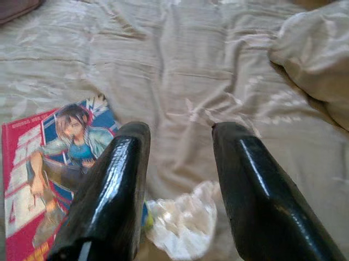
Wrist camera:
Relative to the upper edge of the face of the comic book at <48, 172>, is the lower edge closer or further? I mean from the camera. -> closer
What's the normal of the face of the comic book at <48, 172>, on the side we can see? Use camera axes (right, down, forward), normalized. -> (0.02, -0.56, -0.83)
